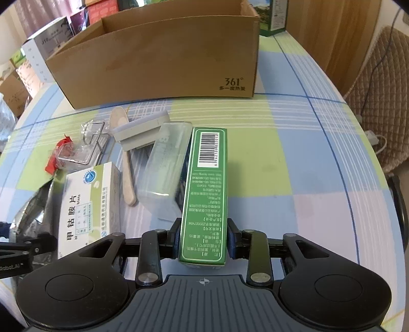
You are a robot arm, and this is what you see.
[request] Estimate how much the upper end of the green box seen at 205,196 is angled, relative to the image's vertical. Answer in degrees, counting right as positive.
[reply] 3
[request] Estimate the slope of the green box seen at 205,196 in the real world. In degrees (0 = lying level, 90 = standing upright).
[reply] 1°
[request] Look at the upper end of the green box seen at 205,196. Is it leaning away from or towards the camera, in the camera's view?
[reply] Away from the camera
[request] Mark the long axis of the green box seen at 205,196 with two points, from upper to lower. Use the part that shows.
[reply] 209,127 and 202,265
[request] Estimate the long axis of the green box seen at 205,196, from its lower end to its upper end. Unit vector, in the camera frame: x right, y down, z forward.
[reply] x=0.05, y=-0.84, z=0.54
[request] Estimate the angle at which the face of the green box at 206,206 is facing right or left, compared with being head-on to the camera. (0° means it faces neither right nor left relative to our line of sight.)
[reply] Left by 1°
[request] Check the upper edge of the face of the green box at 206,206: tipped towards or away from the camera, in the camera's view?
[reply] Away from the camera
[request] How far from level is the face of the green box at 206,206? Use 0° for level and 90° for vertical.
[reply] 3°
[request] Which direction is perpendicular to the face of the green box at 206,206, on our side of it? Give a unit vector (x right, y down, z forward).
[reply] x=-0.03, y=-0.54, z=-0.84
